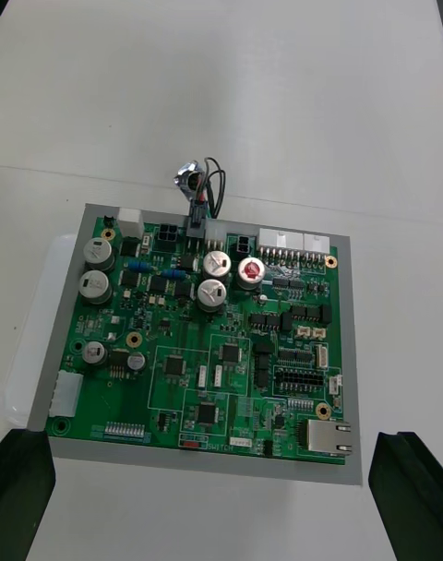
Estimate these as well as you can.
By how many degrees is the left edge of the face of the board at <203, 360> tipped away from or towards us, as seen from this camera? 3° towards.
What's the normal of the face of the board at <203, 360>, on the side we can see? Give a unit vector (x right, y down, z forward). x=0.09, y=-0.34, z=-0.94
